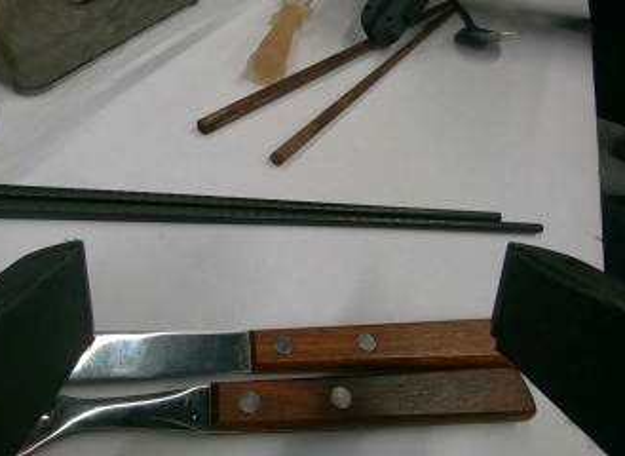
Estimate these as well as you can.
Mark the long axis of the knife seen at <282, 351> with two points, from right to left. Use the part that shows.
<503, 343> and <71, 358>
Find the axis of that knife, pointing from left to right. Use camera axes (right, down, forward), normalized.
(0.98, -0.01, 0.20)
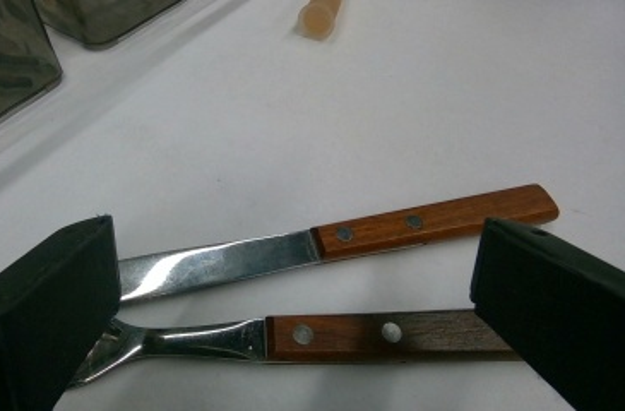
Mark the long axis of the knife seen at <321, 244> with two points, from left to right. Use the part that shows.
<120, 284> and <554, 197>
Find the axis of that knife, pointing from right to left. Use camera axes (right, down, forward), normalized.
(-0.95, 0.18, -0.24)
